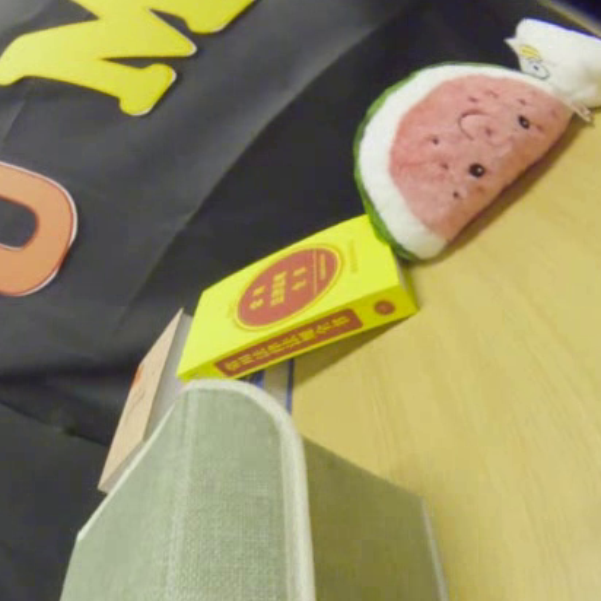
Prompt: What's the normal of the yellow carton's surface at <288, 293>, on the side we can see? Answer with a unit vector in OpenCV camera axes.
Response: (-0.54, -0.65, -0.53)

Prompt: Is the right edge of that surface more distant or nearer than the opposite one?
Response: nearer

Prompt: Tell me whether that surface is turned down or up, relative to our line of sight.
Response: up

